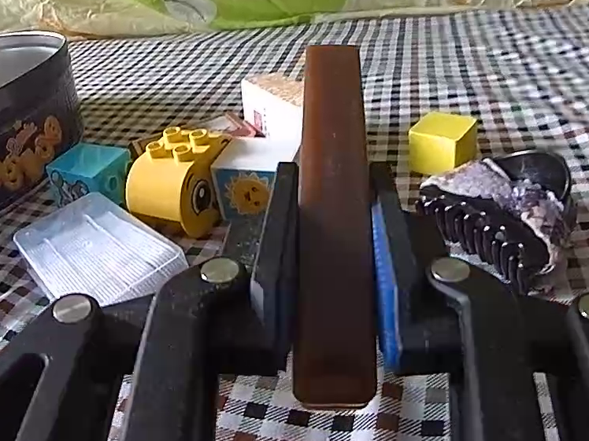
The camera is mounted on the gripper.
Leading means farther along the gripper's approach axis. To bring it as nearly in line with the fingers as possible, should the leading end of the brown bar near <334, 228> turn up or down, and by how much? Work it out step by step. Ends: upper <333, 45>; lower <334, 409>
Axis, lower to upper (right, down, forward): (0.05, -0.88, 0.47)
Fingers: (0.06, -0.57, 0.82)
Result: turn it 27° down
